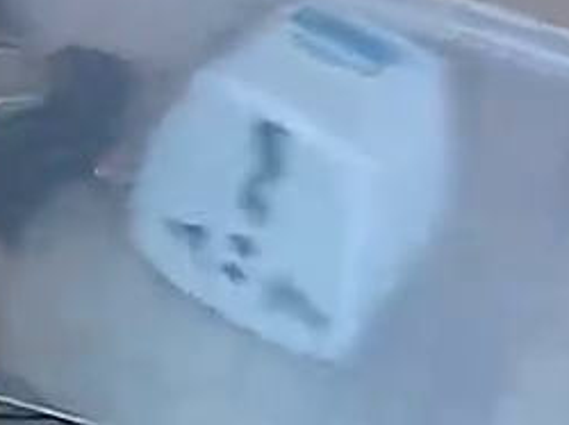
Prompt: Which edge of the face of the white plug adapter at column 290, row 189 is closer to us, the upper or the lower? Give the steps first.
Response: Normal (right, down, forward): [-0.17, 0.65, -0.74]
Result: upper

